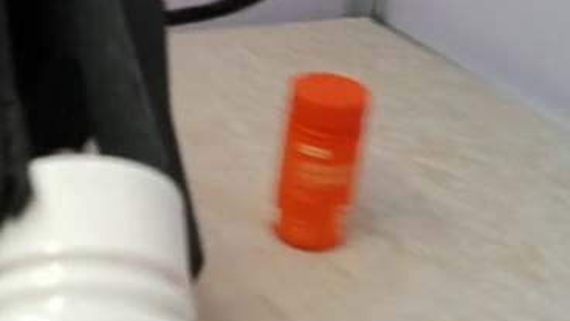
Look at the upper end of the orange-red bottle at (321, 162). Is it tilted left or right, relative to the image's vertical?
right
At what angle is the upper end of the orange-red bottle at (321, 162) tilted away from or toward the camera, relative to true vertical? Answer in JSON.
{"direction": "away", "degrees": 2}
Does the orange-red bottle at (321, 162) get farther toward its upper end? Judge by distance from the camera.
no
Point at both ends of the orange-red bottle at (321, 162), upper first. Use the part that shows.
(333, 75) and (308, 250)
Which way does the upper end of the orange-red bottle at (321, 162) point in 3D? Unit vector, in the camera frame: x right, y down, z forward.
(0.11, -0.89, -0.45)
